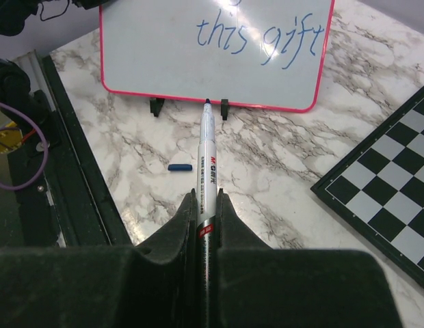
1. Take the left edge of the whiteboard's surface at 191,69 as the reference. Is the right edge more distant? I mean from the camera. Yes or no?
No
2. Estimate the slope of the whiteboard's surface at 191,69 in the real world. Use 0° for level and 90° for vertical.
43°
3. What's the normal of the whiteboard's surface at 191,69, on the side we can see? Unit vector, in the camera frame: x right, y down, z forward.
(-0.13, 0.22, -0.97)
